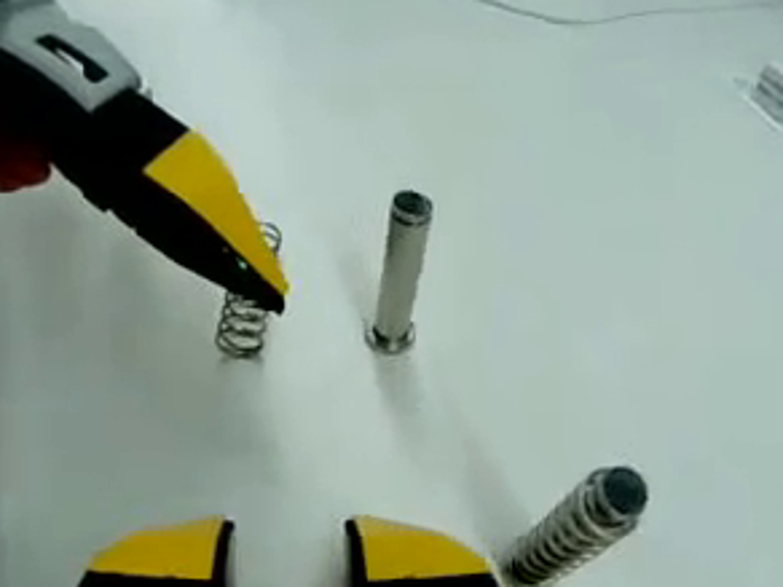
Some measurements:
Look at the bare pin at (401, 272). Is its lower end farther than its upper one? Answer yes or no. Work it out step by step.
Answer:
Ends: lower (386, 353); upper (414, 191)
Axis, upper to lower (right, down, forward): (-0.11, 0.65, 0.75)
Result: Yes
